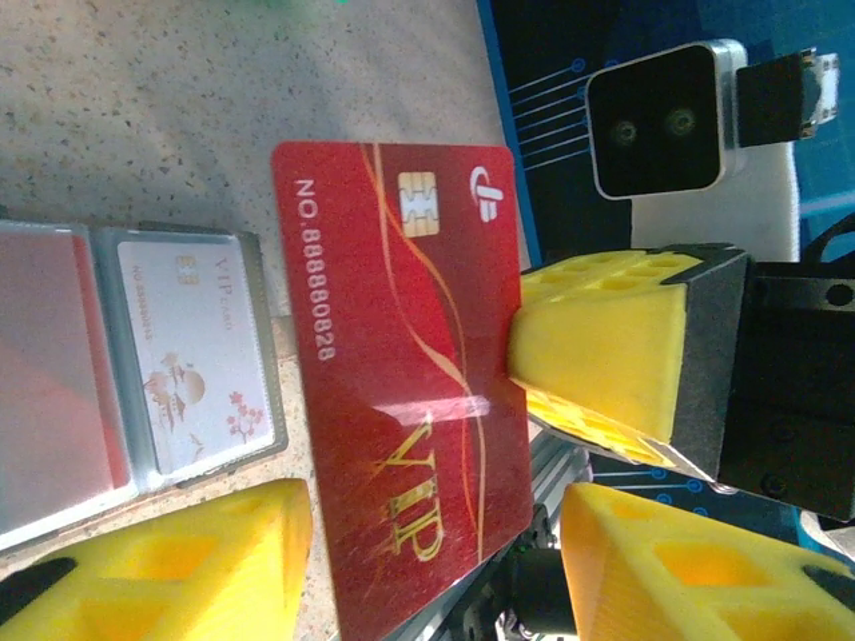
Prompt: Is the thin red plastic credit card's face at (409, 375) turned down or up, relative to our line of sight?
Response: Down

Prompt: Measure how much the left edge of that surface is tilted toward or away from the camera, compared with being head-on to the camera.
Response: Toward by 40°

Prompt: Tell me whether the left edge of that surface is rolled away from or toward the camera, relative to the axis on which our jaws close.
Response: Toward

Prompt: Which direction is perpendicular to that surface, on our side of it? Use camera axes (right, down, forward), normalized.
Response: x=0.66, y=0.08, z=-0.75

